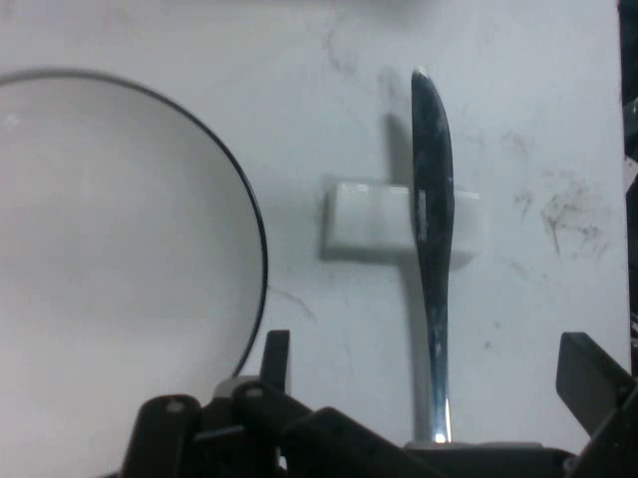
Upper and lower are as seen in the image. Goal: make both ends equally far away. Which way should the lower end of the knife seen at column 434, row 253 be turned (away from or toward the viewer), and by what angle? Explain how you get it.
Ends: lower column 441, row 442; upper column 428, row 68
Axis, upper to lower (right, down, forward): x=0.03, y=1.00, z=-0.01
Result: turn it toward the viewer by 1°
